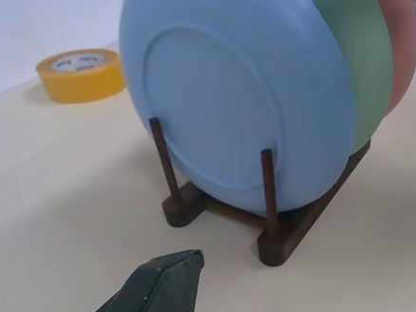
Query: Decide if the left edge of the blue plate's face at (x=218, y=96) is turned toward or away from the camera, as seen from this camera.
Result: away
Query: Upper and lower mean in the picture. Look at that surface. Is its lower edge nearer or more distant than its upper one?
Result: more distant
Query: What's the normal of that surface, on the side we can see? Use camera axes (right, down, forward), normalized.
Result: [-0.60, 0.52, -0.61]
